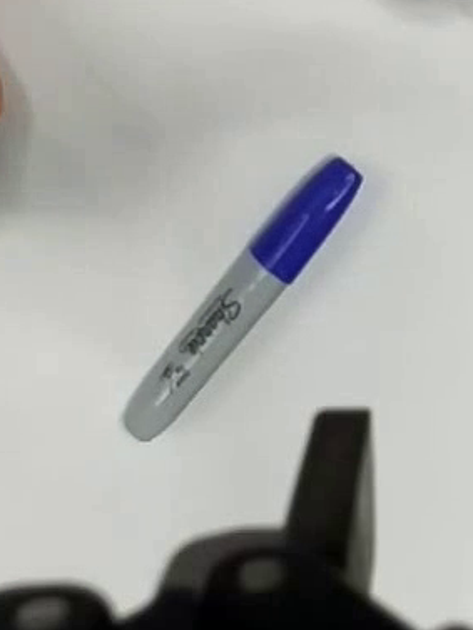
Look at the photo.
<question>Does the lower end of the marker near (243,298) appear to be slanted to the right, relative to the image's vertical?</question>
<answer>nope</answer>
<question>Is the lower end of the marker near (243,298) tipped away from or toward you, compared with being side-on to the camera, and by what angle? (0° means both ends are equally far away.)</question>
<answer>17 deg away</answer>
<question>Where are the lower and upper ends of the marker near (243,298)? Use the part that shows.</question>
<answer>(130,434) and (353,166)</answer>
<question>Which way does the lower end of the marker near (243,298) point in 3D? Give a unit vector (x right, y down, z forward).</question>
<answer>(-0.60, 0.74, 0.30)</answer>
